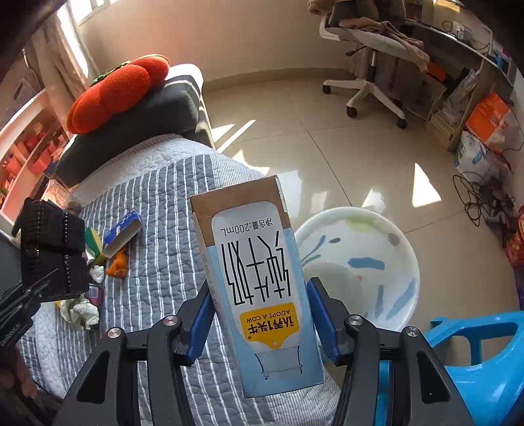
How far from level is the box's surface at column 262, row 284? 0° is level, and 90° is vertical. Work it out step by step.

Normal (right, down, forward): [-0.01, -0.21, -0.98]
Up: [-0.10, -0.54, -0.84]
Result: 21°

